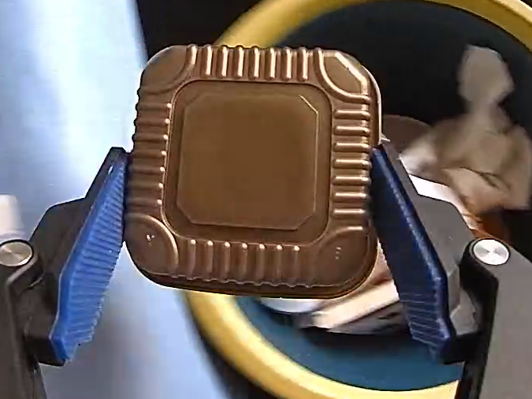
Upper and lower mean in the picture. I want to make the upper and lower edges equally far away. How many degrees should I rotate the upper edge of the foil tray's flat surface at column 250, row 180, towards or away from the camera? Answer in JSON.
{"turn": "towards", "degrees": 4}
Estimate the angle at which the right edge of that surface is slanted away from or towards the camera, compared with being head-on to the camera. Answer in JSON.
{"direction": "towards", "degrees": 3}
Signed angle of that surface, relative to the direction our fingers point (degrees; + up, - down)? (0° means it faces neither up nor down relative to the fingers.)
35
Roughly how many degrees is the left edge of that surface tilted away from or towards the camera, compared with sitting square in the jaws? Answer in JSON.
{"direction": "away", "degrees": 4}
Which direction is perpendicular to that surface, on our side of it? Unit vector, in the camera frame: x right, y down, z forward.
x=-0.01, y=-0.03, z=-1.00
